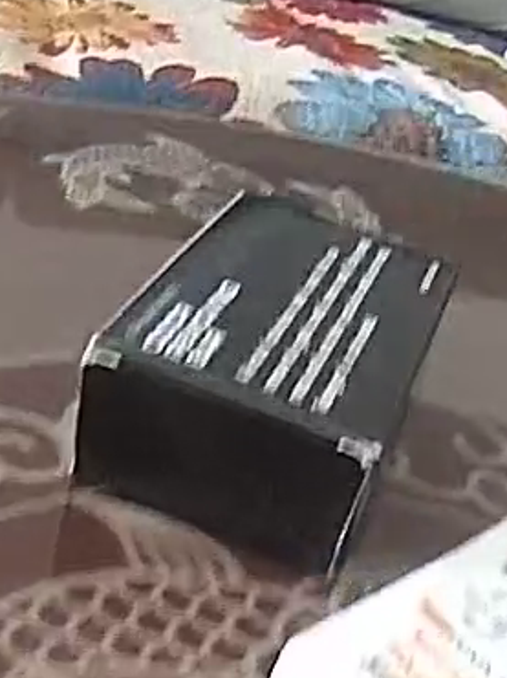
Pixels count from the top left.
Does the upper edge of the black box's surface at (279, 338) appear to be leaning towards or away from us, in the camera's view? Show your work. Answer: Normal (right, down, forward): (0.24, -0.84, -0.49)
Result: away
